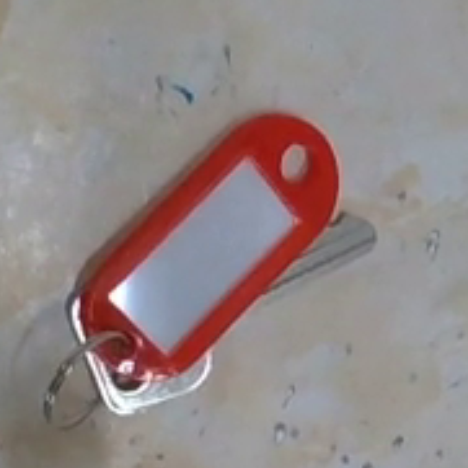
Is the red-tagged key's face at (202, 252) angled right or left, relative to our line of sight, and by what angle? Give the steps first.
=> Normal (right, down, forward): x=0.43, y=0.21, z=-0.88
Result: 25 degrees right
